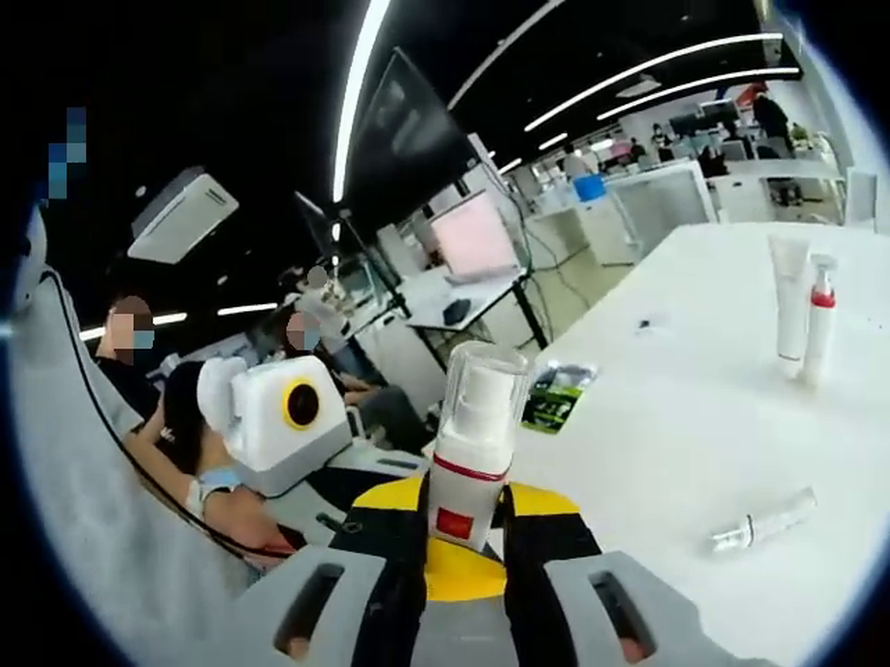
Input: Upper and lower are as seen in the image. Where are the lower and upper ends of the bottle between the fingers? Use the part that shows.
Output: (450, 545) and (494, 344)
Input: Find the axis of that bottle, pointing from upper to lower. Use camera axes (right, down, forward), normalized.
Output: x=-0.19, y=0.98, z=-0.02
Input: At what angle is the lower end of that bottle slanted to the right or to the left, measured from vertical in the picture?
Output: 12 degrees to the left
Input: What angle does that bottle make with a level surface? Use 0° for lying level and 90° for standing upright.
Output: 45 degrees
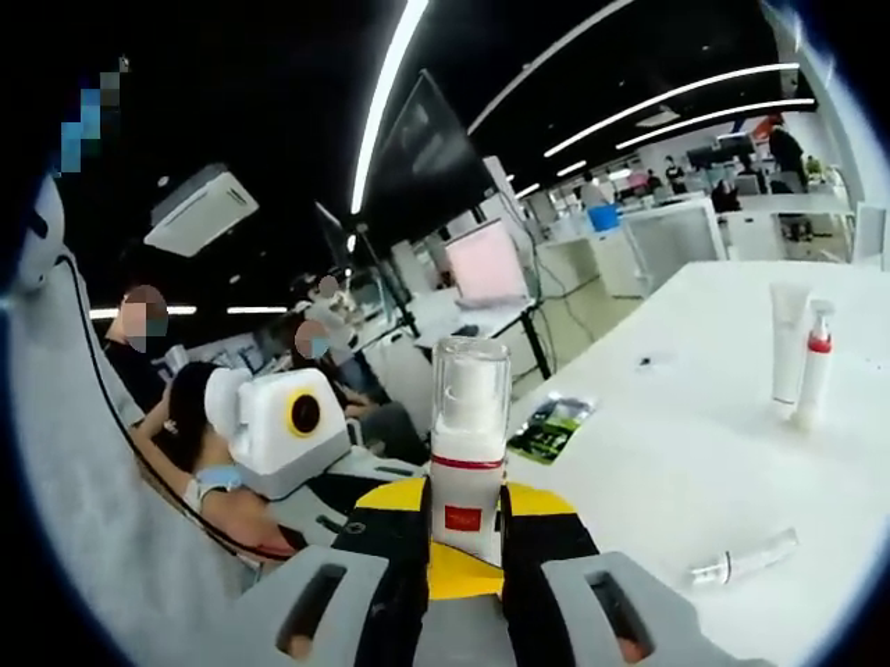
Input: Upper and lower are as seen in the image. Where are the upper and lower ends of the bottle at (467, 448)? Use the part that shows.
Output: (473, 337) and (461, 558)
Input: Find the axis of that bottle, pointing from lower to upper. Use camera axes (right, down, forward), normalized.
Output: x=0.05, y=-1.00, z=0.01
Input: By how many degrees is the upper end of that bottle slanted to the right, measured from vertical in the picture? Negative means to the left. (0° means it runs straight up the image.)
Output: 3
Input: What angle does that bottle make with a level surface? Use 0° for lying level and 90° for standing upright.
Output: 59 degrees
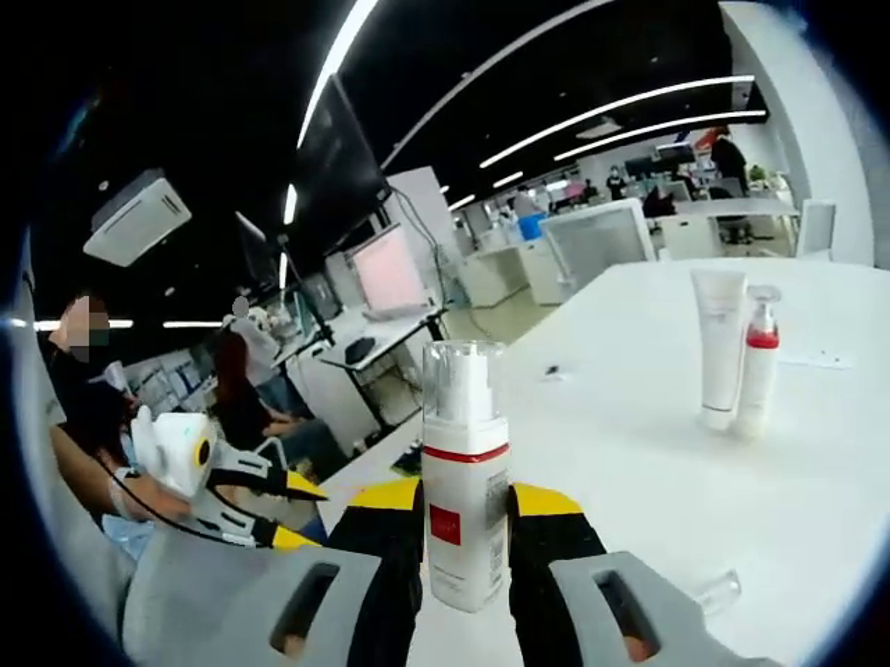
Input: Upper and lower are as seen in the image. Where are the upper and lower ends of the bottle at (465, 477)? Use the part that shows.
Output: (458, 340) and (473, 612)
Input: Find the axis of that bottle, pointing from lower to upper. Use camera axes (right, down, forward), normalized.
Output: x=-0.05, y=-0.99, z=0.11
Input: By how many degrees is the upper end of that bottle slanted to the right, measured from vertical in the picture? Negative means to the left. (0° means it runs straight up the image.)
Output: -3
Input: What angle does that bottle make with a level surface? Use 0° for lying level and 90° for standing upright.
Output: 59 degrees
